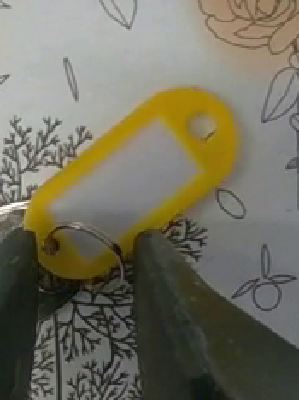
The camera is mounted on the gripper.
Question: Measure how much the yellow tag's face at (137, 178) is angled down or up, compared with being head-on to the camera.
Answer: 0°

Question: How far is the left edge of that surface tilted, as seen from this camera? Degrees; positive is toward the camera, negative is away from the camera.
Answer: -4

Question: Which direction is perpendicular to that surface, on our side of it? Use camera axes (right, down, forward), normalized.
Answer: x=-0.05, y=0.03, z=-1.00

